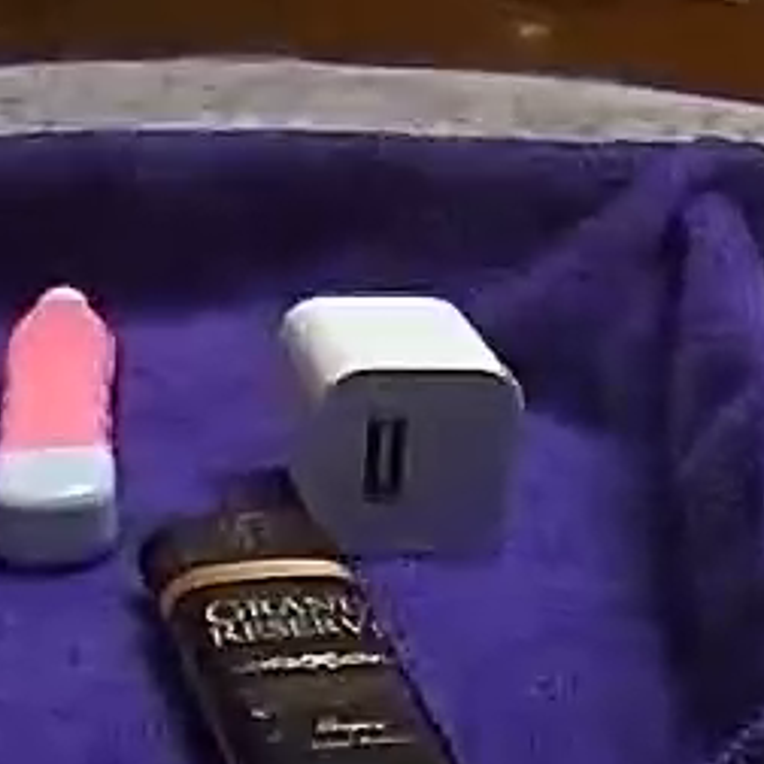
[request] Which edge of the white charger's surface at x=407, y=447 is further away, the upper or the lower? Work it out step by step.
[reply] Normal (right, down, forward): x=0.18, y=0.36, z=-0.92
Result: the lower edge
